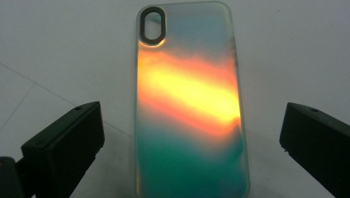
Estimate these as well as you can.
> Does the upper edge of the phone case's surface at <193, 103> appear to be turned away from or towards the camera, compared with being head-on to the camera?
Away
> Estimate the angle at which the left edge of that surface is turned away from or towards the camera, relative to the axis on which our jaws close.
Away by 1°
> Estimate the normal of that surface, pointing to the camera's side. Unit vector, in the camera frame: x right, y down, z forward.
(-0.01, -0.21, -0.98)
